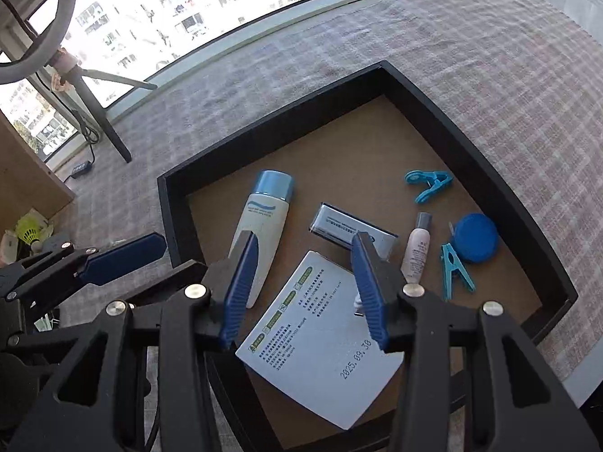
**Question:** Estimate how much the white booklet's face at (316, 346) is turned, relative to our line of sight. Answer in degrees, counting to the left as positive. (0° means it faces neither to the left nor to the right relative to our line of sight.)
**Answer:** 10

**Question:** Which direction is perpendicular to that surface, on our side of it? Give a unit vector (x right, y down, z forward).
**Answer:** [-0.22, -0.32, -0.92]

